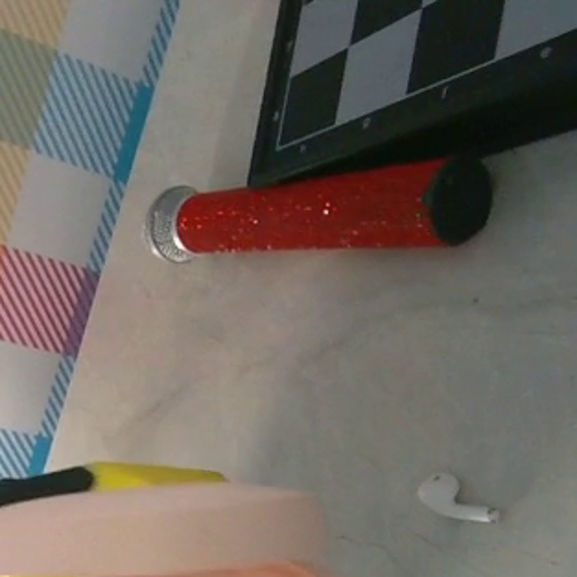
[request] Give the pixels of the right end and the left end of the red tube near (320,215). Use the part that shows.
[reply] (491,199) and (175,228)
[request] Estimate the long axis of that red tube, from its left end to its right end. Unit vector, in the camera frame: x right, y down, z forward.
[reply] x=0.69, y=0.05, z=-0.72
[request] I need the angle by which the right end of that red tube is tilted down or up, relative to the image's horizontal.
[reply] 5° up
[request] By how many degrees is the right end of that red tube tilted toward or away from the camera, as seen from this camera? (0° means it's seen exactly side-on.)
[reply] 46° toward the camera
